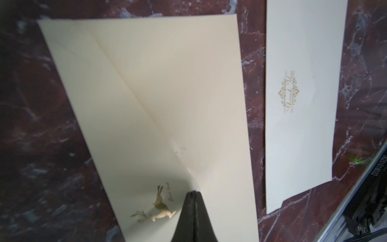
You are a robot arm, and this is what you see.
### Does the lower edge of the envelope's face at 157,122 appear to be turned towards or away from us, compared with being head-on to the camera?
Away from us.

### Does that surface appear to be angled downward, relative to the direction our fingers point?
No.

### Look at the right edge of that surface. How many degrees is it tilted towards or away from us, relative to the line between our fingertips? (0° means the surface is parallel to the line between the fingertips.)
21 degrees away from us.

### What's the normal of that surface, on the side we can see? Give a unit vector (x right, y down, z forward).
x=0.36, y=0.15, z=-0.92

